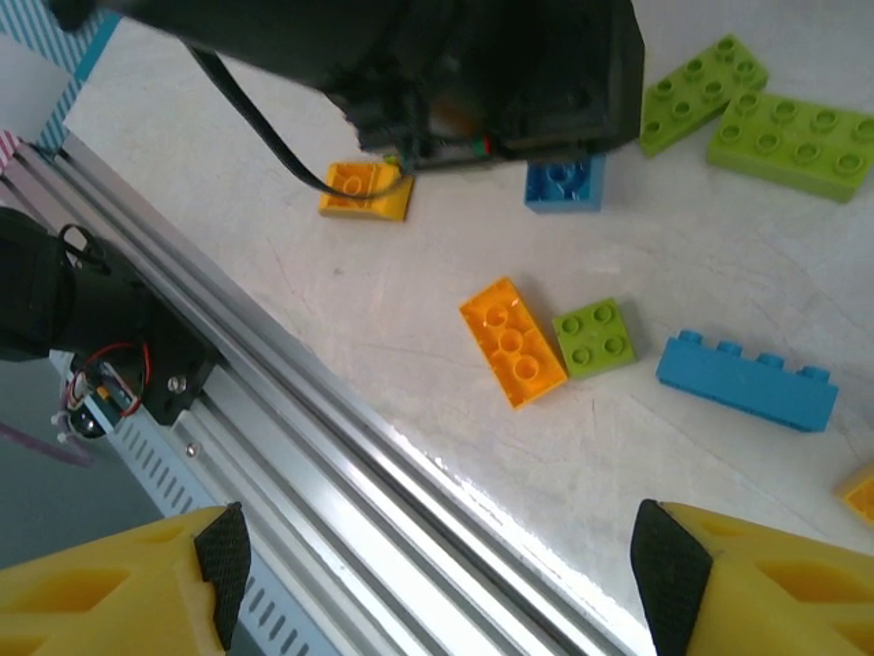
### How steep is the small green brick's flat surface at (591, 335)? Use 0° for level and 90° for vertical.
2°.

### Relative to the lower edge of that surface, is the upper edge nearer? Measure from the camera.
No.

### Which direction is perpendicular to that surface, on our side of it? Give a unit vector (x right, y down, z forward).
(-0.39, -0.21, -0.90)

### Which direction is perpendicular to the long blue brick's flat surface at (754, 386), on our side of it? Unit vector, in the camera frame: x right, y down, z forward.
(-0.40, -0.21, -0.89)

